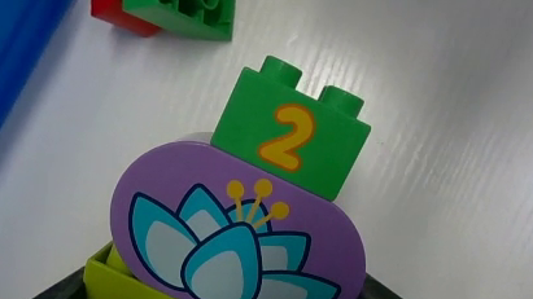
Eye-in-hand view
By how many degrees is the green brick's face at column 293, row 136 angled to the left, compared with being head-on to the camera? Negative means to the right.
-3
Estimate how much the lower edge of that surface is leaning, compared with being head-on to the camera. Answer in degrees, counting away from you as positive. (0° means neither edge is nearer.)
3
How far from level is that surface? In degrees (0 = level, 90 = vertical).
11°.
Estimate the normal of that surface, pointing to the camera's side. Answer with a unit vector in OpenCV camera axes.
x=0.00, y=0.08, z=-1.00
